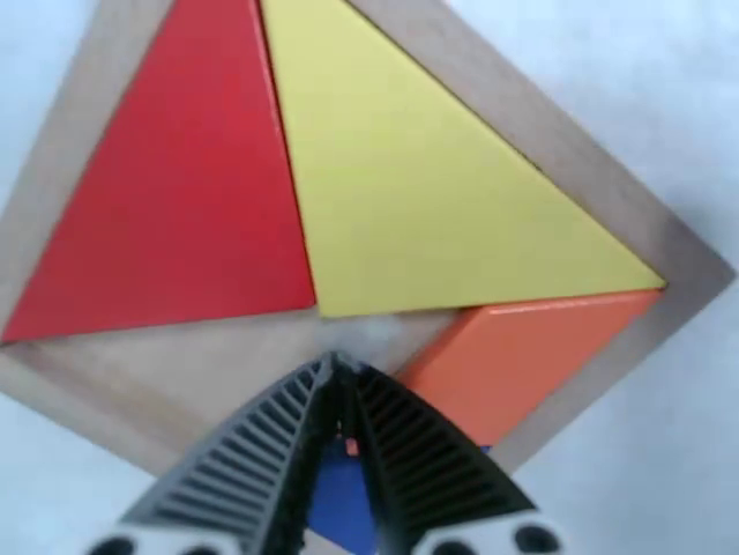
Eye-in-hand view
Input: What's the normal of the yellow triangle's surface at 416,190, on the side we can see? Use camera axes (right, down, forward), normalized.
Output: x=0.00, y=0.39, z=-0.92
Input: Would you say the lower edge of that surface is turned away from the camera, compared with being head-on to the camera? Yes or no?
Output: Yes.
